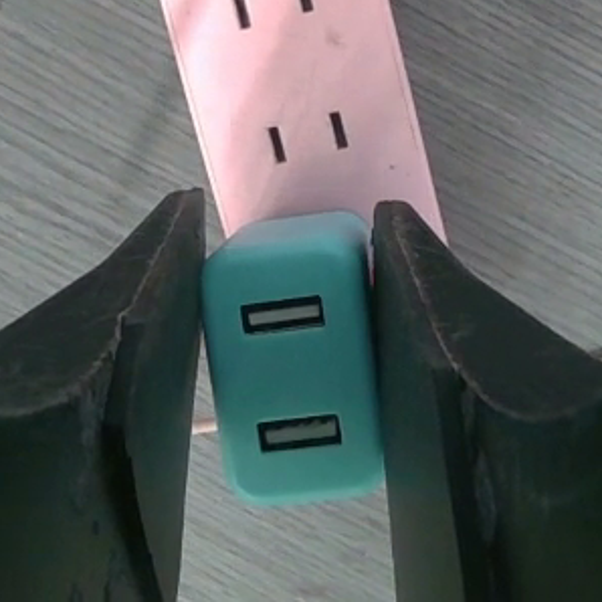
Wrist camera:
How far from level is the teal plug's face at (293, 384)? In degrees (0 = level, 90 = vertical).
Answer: 9°.
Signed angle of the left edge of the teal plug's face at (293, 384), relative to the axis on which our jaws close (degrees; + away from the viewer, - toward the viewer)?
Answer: 1
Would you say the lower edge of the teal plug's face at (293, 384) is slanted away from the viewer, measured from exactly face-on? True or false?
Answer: True.
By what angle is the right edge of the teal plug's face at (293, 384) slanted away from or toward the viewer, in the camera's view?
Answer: 1° toward.
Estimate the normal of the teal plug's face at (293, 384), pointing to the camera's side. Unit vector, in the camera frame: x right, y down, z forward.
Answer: [-0.02, 0.24, -0.97]
